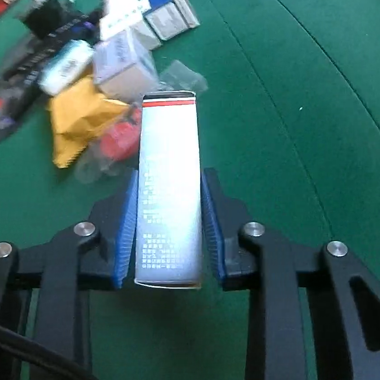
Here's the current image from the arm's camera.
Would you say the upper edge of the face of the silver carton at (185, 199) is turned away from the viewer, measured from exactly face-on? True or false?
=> True.
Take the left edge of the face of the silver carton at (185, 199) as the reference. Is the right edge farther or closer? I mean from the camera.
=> Closer.
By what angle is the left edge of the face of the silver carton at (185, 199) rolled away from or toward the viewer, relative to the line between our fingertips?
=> 12° away.
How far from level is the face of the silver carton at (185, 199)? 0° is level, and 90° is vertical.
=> 14°.
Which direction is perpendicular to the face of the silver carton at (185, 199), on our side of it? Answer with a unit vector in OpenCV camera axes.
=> x=-0.14, y=-0.23, z=-0.96
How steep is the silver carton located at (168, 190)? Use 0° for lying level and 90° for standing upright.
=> 3°.
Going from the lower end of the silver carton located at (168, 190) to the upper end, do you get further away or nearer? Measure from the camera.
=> Further away.
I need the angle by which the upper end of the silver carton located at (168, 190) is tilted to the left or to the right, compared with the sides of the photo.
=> 1° right.
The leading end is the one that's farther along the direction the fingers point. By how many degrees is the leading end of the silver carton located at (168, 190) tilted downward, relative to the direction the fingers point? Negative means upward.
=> -45
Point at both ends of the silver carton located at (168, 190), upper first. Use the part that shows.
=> (169, 90) and (167, 289)
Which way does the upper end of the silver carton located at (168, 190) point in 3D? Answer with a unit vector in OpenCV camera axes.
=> x=-0.02, y=-0.97, z=0.24
